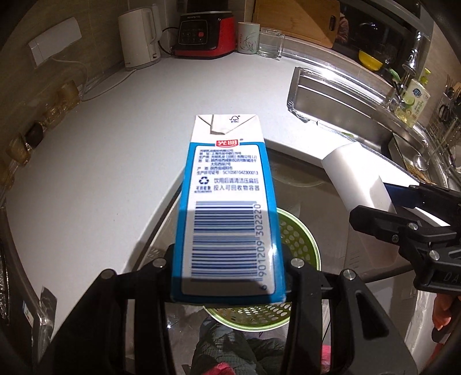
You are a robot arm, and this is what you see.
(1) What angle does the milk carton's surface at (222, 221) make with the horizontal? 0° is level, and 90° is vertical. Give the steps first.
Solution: Normal (right, down, forward): [0.00, -0.56, -0.83]
Up: [0.04, -0.53, -0.84]
Result: 3 degrees.
